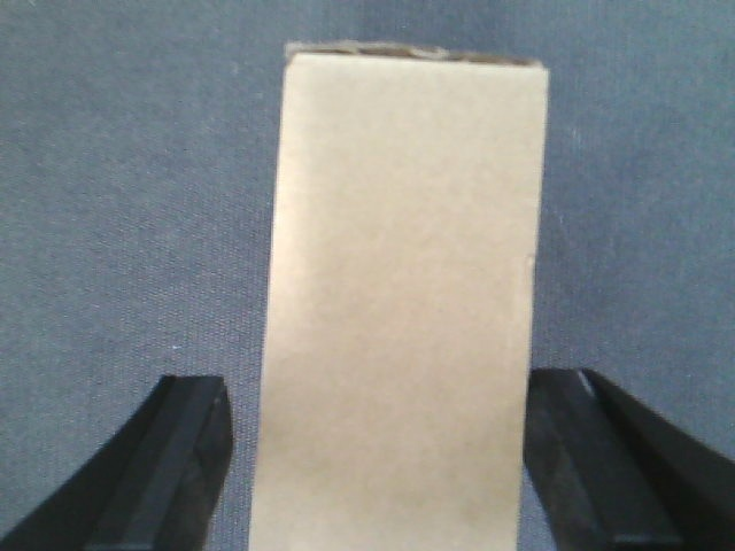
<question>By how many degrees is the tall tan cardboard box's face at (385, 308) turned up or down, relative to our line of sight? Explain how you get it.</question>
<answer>Normal (right, down, forward): x=0.01, y=-0.17, z=-0.99
Result: up by 6 degrees</answer>
